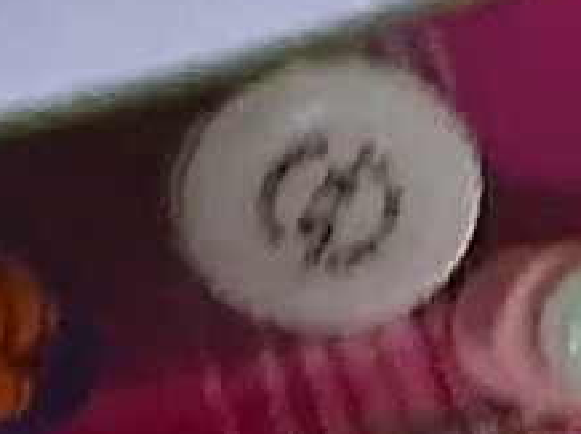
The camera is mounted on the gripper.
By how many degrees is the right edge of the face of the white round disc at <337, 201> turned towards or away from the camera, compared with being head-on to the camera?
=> 15 degrees away
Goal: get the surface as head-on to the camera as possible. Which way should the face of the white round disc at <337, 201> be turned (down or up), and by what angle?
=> turn it 1 degree up
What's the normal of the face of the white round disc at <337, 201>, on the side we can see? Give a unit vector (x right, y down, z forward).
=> [0.24, 0.02, -0.97]
